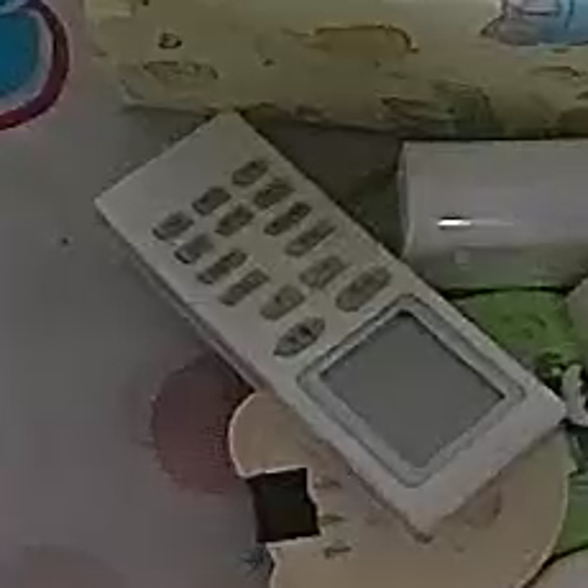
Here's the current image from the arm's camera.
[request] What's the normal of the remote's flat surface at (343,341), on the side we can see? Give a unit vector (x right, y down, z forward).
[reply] x=-0.05, y=-0.44, z=-0.90
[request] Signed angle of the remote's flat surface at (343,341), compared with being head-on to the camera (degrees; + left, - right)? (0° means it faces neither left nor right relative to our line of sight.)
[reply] 2
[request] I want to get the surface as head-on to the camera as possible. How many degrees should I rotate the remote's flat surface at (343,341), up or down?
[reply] Turn it down by 24 degrees.
